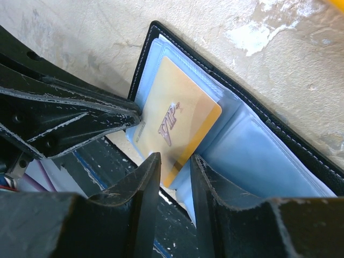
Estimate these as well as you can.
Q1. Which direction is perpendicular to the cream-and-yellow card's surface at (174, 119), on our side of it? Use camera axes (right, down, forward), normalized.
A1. [-0.73, 0.21, -0.65]

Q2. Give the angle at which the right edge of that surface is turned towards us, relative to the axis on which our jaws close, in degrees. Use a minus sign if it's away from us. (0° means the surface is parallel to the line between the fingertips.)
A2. 46

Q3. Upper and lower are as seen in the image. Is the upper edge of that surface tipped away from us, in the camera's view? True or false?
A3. False.

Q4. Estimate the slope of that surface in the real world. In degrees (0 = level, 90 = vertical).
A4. 7 degrees.

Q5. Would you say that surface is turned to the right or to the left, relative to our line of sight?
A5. To the left.

